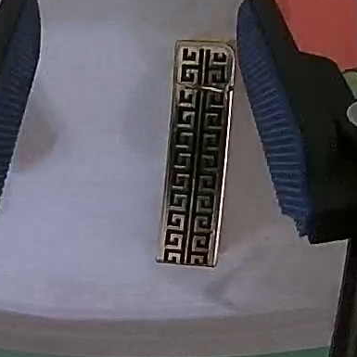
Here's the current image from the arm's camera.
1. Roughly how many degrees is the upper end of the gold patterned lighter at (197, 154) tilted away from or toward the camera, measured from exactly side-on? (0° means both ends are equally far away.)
toward by 8°
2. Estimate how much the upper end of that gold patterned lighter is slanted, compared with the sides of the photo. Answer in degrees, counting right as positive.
6
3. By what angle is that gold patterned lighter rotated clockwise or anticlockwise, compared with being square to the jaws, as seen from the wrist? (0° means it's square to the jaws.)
clockwise by 7°
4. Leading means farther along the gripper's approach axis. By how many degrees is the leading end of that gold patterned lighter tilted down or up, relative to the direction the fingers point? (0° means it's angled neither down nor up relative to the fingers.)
up by 54°
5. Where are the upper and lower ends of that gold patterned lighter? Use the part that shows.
(207, 39) and (184, 266)
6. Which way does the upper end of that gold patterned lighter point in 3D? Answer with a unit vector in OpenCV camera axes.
[0.09, -0.98, -0.18]
